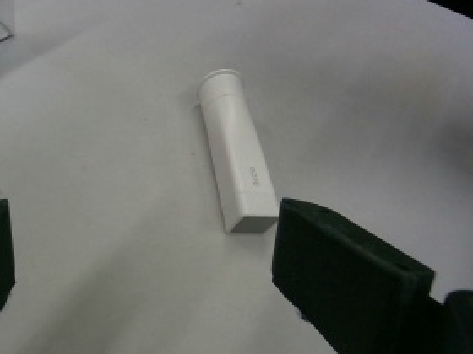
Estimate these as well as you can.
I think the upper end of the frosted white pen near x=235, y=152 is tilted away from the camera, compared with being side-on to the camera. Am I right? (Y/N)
Y

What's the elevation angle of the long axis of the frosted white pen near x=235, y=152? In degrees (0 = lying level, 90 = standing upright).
4°

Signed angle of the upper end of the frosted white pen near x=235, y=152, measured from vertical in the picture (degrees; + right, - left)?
-13

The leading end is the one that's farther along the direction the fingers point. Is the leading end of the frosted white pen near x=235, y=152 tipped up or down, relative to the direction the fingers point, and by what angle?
44° up

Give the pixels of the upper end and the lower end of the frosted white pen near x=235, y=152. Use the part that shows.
x=216, y=71 and x=253, y=233

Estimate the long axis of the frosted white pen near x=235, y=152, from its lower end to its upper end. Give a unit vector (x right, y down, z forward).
x=-0.18, y=-0.85, z=0.49

